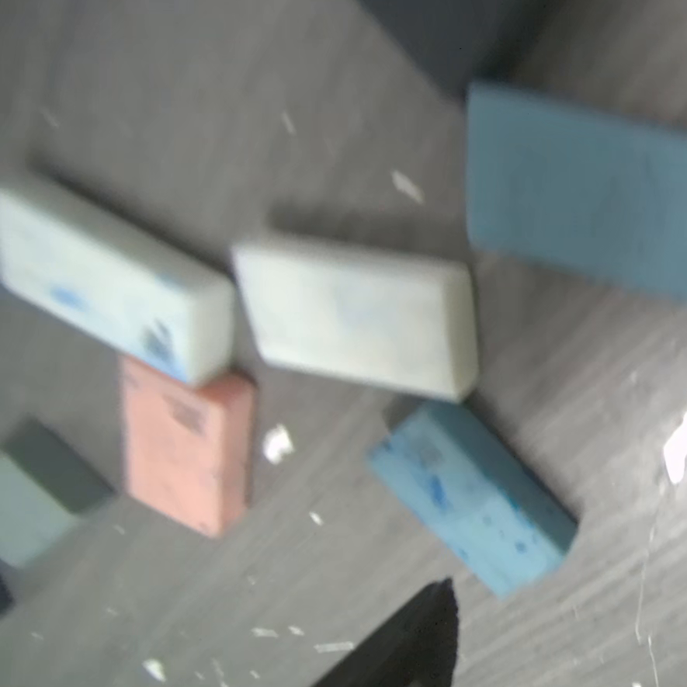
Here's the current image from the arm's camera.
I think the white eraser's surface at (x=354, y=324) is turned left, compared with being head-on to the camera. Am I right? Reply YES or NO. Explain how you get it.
Normal (right, down, forward): [-0.69, 0.40, -0.60]
Result: YES

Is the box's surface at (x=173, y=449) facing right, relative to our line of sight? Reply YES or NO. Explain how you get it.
Normal (right, down, forward): [-0.64, 0.41, -0.65]
Result: NO

